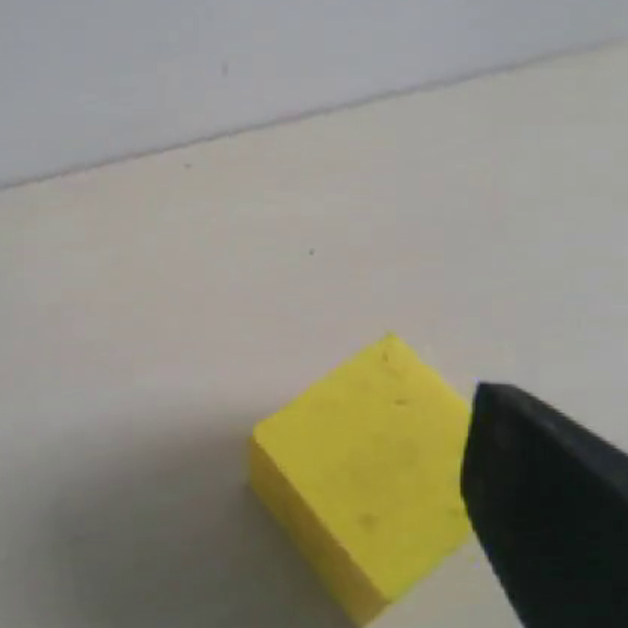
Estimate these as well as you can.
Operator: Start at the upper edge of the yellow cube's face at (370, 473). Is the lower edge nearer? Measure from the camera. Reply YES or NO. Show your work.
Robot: Normal (right, down, forward): [0.10, -0.49, -0.86]
Result: YES
